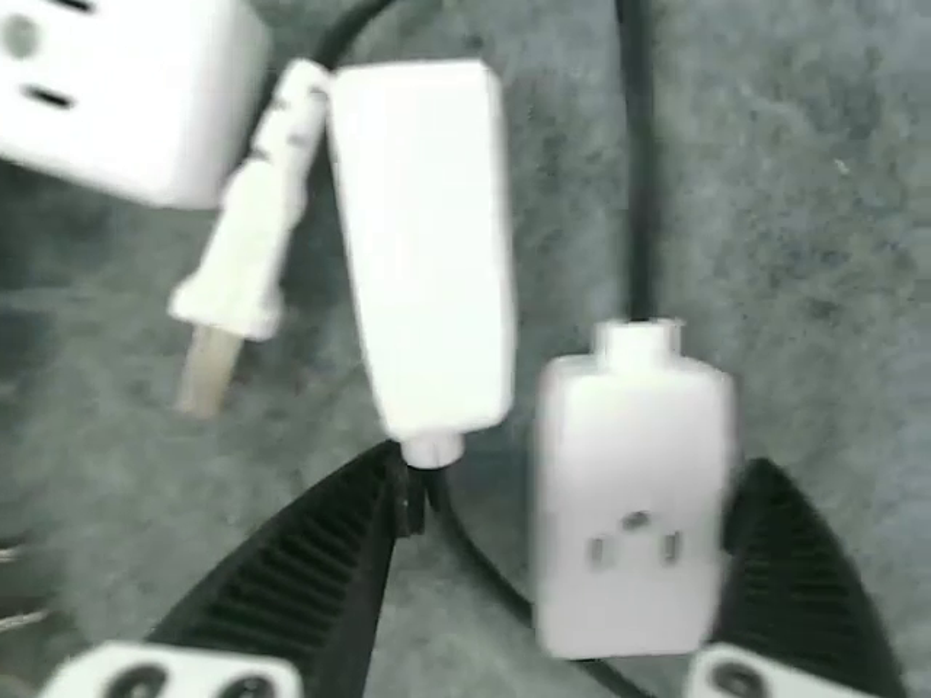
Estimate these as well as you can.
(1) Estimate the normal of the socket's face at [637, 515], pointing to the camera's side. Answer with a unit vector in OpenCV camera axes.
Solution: [0.05, 0.20, -0.98]
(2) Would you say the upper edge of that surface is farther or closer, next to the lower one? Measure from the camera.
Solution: closer
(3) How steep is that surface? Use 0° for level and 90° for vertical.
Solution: 1°
